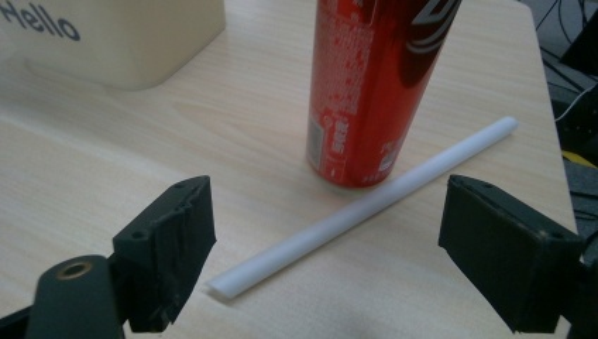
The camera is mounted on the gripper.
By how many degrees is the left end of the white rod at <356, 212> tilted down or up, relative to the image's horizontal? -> Down by 30°
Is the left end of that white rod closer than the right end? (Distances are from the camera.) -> Yes
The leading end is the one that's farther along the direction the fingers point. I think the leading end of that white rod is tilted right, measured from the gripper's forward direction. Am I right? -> Yes
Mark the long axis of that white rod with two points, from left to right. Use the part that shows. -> <211, 294> and <516, 121>
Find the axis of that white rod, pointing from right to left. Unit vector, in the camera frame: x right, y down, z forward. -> [-0.85, 0.40, -0.34]
